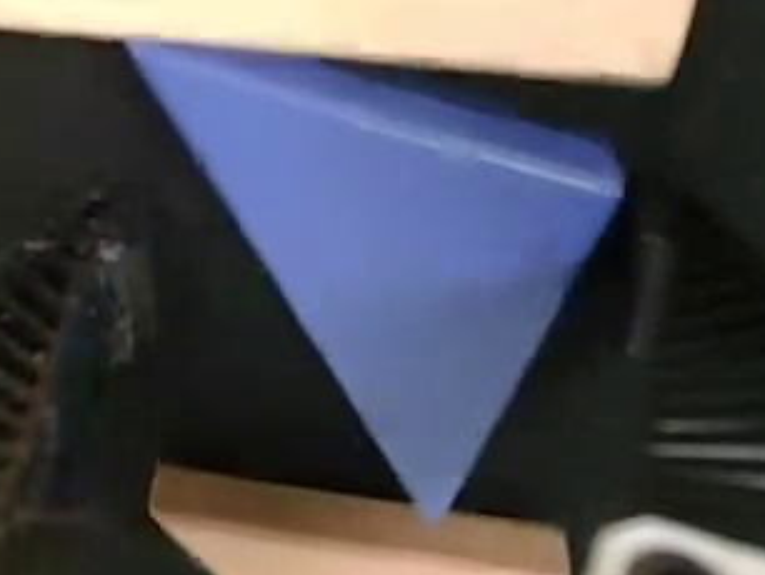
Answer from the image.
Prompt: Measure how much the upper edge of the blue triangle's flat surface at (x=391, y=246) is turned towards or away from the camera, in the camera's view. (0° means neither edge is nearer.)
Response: towards the camera by 32 degrees

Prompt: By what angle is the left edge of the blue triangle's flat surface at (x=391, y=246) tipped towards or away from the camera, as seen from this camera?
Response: towards the camera by 5 degrees

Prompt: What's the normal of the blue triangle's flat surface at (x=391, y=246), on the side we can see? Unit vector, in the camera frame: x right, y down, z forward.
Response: [0.06, 0.56, -0.83]

